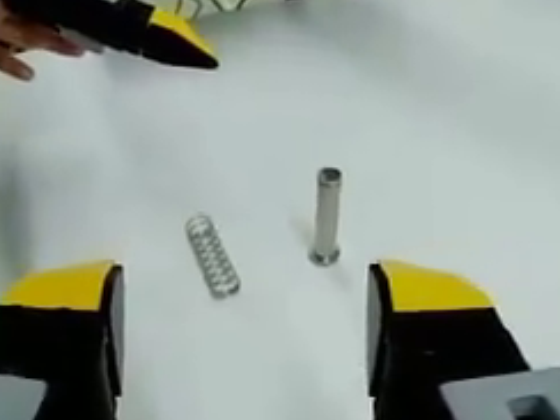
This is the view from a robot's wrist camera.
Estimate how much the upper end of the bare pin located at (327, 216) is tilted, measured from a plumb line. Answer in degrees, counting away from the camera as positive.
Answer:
-2
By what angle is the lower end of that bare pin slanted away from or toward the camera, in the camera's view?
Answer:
45° away from the camera
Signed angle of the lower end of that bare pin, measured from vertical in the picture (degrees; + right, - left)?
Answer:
-4
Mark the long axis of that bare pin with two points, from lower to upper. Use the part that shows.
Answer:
(323, 265) and (330, 168)
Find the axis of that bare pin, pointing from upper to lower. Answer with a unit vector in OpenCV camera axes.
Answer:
x=0.02, y=0.72, z=0.69
